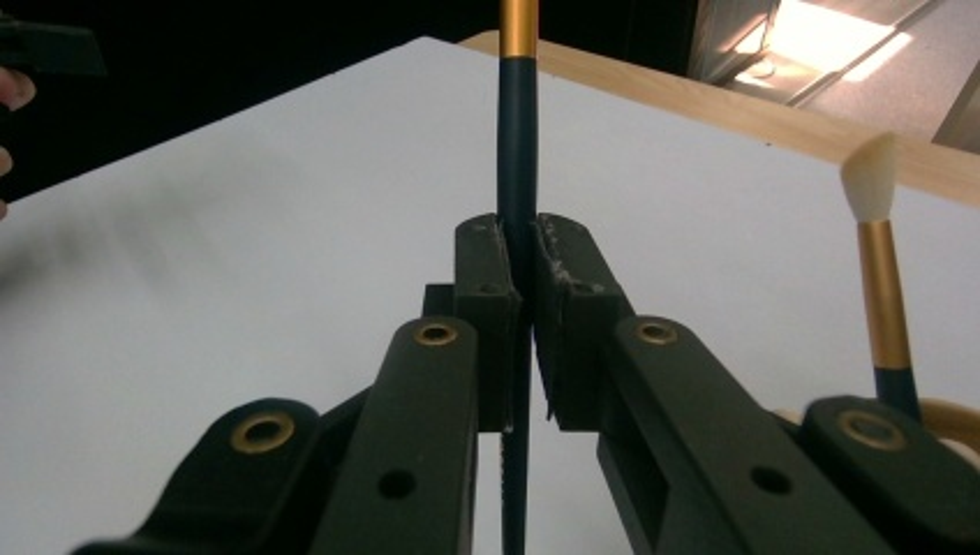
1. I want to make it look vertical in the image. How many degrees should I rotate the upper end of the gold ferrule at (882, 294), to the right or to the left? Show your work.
Ends: upper (871, 221); lower (894, 368)
Result: turn it right by 9°
